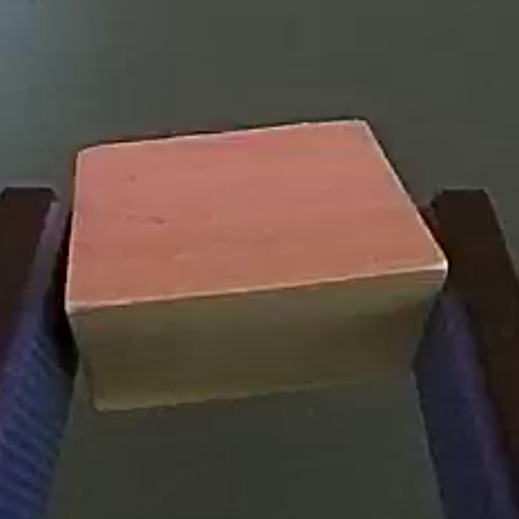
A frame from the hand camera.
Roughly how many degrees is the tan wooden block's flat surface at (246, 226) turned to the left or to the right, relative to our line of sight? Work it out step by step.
Normal (right, down, forward): x=-0.05, y=-0.84, z=-0.53
Result: 5° to the left
